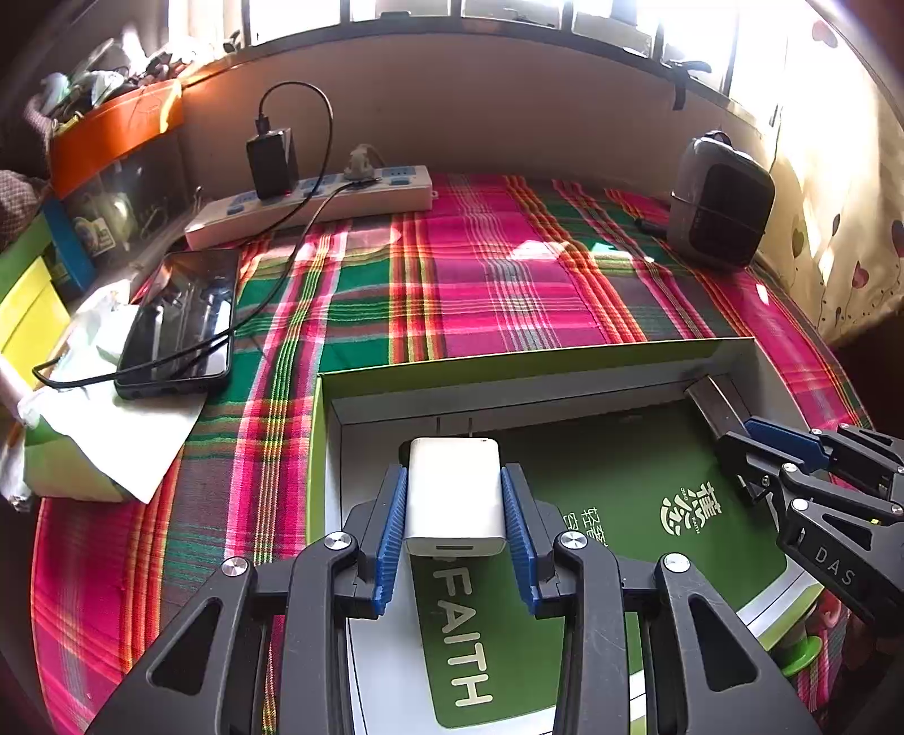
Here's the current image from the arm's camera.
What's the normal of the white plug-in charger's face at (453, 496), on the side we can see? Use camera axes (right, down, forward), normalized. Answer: x=0.05, y=-0.68, z=-0.73
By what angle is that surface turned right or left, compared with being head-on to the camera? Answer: right by 3 degrees
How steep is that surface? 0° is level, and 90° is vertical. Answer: 2 degrees
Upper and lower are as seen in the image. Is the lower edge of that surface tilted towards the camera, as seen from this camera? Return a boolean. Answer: true
